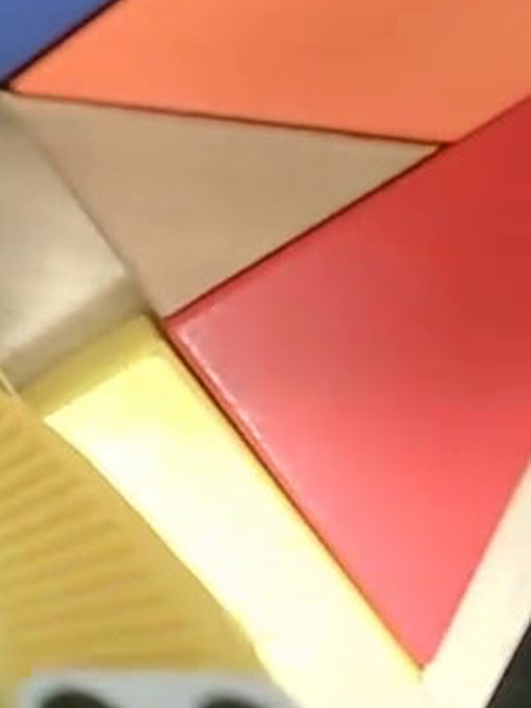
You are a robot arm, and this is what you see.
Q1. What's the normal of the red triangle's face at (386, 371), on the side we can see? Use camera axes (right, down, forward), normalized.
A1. [0.29, 0.48, -0.83]

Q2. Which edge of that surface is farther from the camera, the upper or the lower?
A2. lower

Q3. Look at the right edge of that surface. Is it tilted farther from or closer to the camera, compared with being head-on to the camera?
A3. farther

